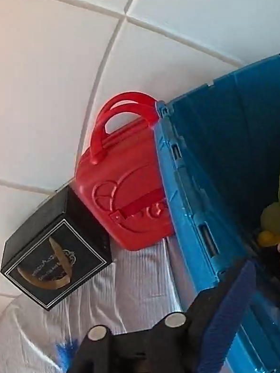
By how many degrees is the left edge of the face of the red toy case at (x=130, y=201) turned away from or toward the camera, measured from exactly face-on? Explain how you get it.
Normal (right, down, forward): x=-0.03, y=0.56, z=-0.83
Result: away by 3 deg
